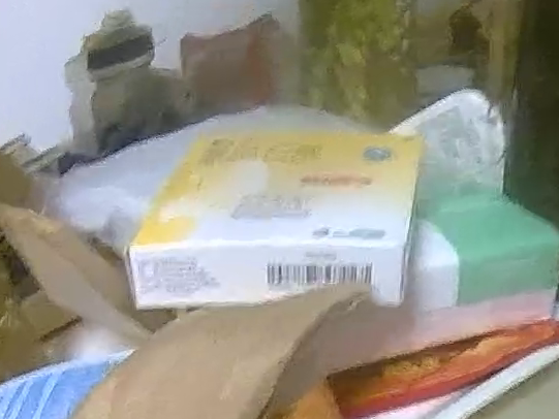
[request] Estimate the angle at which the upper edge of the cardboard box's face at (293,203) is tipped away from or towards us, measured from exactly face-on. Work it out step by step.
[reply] Normal (right, down, forward): [-0.06, -0.86, -0.50]
Result: away from us by 60 degrees
